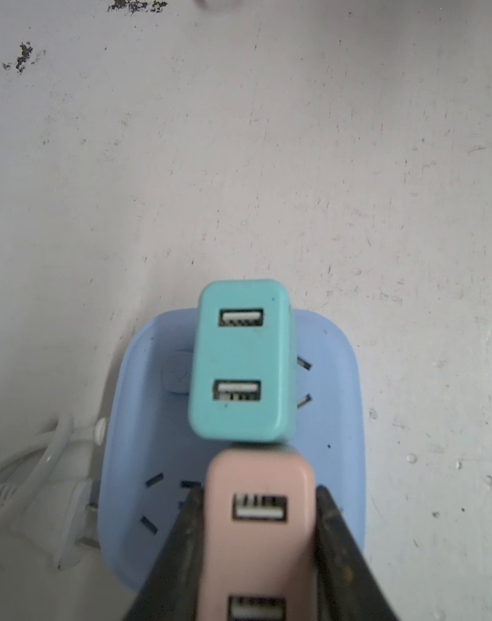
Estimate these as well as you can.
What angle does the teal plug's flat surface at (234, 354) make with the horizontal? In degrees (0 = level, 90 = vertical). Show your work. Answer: Normal (right, down, forward): (-0.06, -0.32, -0.94)
Up: (-0.16, -0.28, -0.95)
Result: 6 deg
